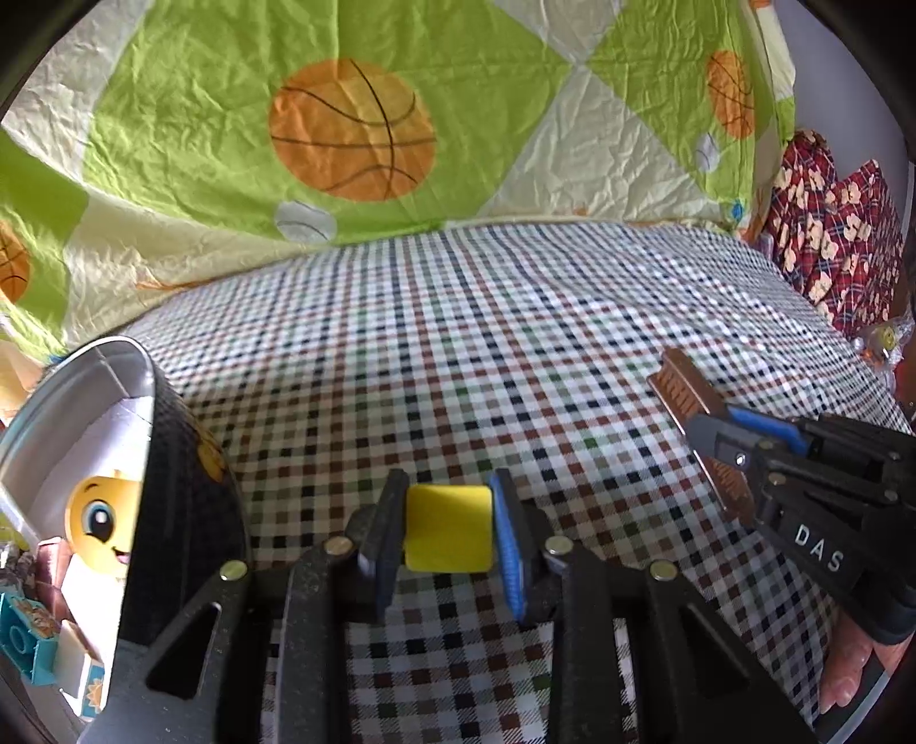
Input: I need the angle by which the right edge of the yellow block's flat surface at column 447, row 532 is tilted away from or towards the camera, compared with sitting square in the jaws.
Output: towards by 5 degrees
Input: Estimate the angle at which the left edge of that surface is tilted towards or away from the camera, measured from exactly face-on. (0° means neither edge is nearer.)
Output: away by 4 degrees
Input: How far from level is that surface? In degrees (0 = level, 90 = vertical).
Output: 39 degrees
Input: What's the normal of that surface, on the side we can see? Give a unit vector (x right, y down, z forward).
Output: [-0.04, -0.15, -0.99]
